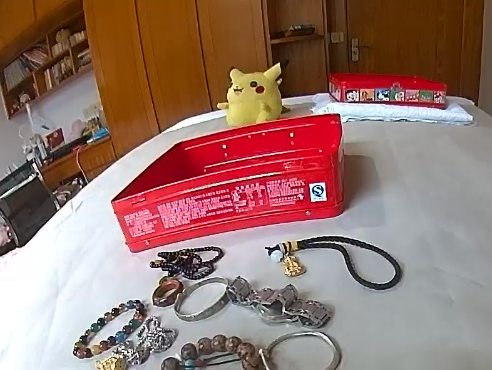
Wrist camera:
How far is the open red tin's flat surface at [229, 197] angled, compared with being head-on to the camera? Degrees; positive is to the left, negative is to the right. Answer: 14
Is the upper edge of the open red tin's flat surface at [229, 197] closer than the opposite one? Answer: yes
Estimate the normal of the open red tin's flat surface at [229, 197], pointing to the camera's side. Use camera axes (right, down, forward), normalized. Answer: (-0.19, 0.34, -0.92)
